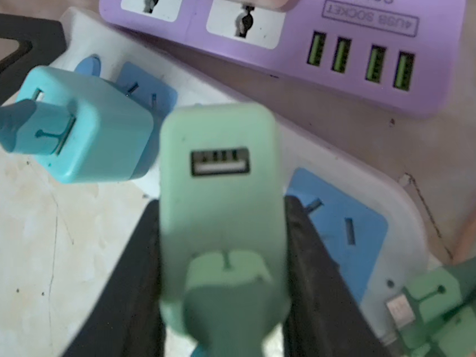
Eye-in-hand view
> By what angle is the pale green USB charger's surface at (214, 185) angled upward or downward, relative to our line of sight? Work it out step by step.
Normal (right, down, forward): x=0.08, y=0.18, z=-0.98
Result: 11° down.
